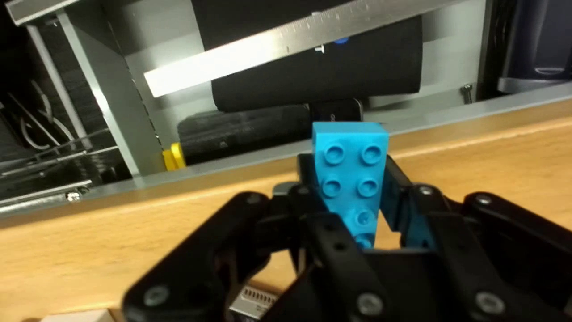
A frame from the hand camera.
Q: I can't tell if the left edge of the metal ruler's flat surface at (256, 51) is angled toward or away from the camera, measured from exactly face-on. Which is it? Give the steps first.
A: Normal (right, down, forward): [-0.18, 0.37, -0.91]
Result: Away from the camera
